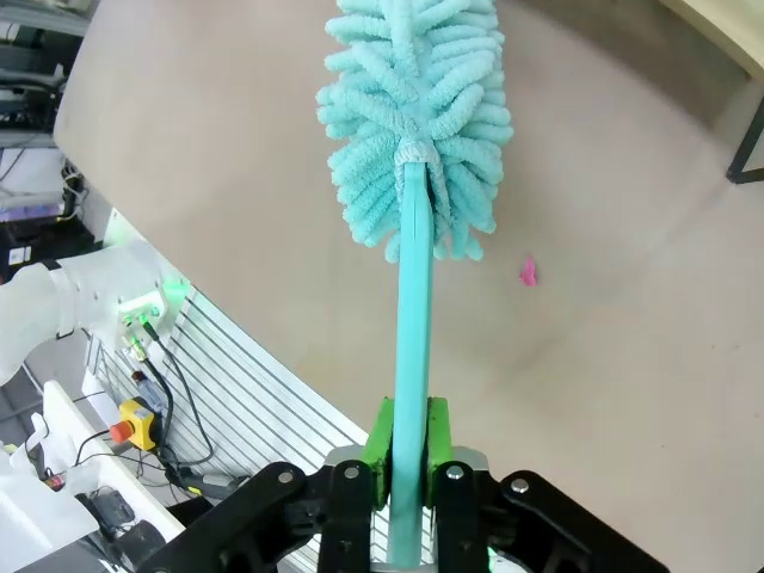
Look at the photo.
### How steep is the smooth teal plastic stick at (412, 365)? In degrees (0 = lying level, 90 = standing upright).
21°

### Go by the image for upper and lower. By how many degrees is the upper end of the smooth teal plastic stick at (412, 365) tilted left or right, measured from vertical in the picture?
2° right

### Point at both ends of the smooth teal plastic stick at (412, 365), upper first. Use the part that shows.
(417, 164) and (402, 566)

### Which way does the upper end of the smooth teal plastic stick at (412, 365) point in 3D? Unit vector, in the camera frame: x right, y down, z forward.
x=0.04, y=-0.98, z=0.17

